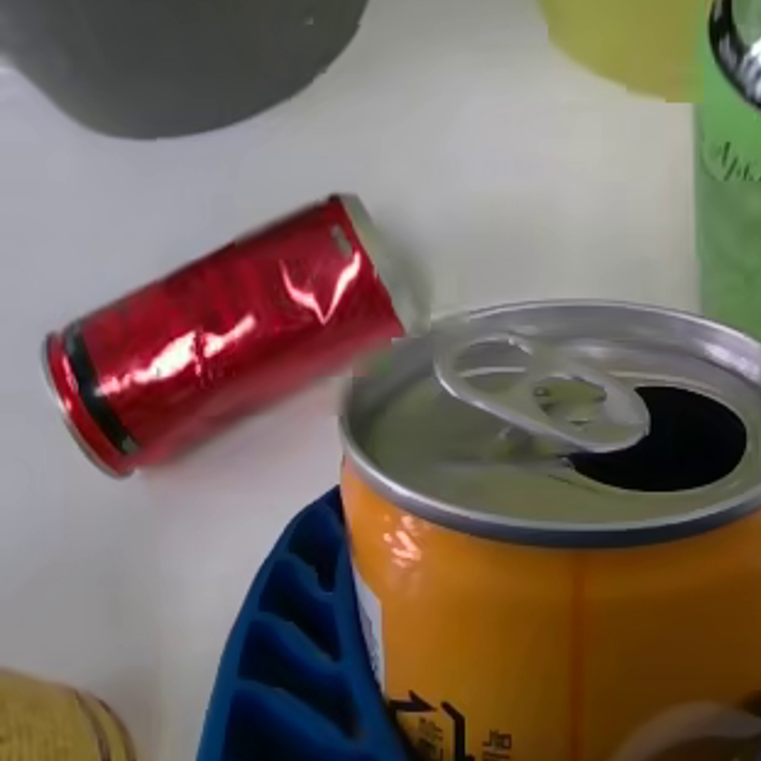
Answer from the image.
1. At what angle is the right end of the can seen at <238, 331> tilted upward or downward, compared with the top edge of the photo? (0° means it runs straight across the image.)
29 degrees upward
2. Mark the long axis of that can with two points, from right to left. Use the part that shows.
<389, 248> and <68, 425>
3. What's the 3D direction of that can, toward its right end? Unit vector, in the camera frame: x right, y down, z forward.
x=0.87, y=-0.50, z=-0.05
